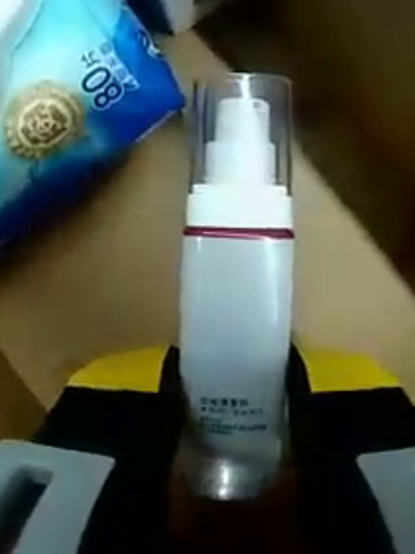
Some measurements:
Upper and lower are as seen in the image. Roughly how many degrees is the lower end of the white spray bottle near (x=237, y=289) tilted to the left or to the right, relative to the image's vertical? left by 3 deg
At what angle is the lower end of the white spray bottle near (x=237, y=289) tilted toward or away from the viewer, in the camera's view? away by 7 deg
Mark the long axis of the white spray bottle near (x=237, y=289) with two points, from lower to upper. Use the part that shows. (x=226, y=498) and (x=245, y=76)
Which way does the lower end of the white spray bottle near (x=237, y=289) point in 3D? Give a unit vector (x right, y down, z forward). [-0.05, 1.00, 0.07]
